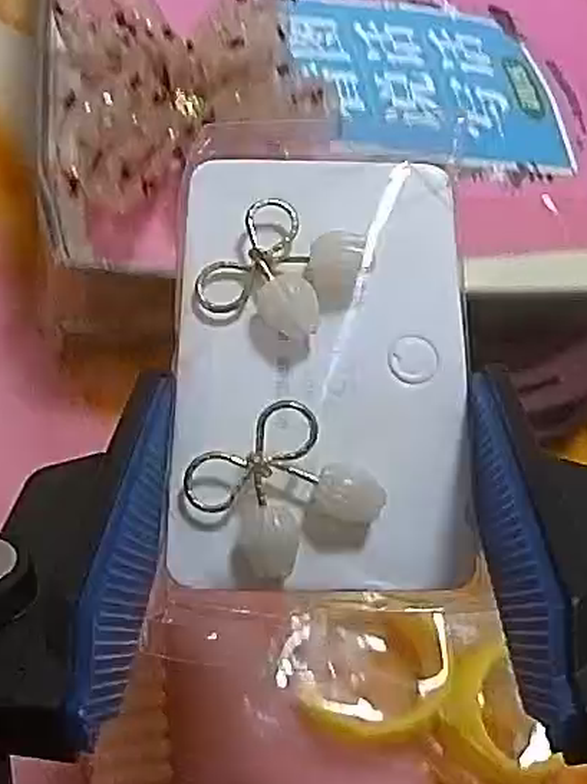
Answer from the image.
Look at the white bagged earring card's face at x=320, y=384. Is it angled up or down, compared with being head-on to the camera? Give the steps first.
Normal (right, down, forward): x=-0.01, y=-0.24, z=-0.97
Result: Up
